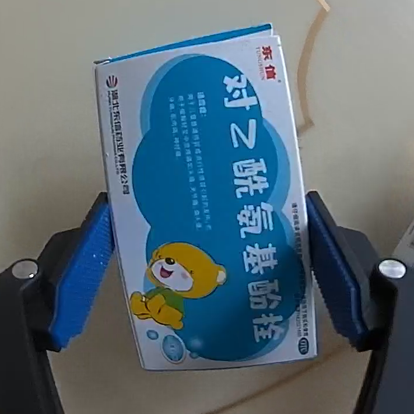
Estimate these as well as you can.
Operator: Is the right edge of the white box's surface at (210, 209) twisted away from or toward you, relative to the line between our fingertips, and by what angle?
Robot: 5° toward.
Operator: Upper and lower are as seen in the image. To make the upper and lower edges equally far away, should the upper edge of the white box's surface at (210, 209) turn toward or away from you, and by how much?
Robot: Turn it 11° away from me.
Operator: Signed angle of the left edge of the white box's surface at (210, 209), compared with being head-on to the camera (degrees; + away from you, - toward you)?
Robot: 5
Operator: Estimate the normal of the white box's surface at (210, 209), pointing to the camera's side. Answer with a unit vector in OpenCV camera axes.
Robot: x=-0.09, y=0.19, z=-0.98
